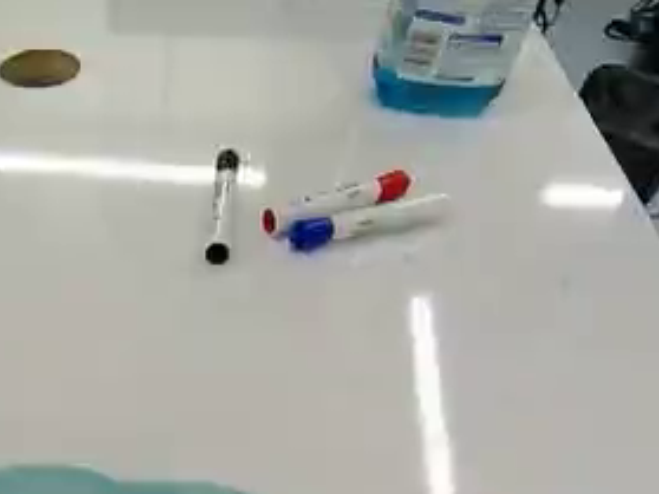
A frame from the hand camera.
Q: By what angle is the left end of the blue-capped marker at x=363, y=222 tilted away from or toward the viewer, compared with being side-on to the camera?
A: Toward by 38 deg.
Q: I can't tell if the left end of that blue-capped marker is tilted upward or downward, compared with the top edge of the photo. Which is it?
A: Down.
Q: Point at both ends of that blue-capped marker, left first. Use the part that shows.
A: x=287, y=238 and x=447, y=205
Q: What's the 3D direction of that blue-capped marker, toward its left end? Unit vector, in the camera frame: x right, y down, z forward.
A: [-0.81, 0.10, -0.58]
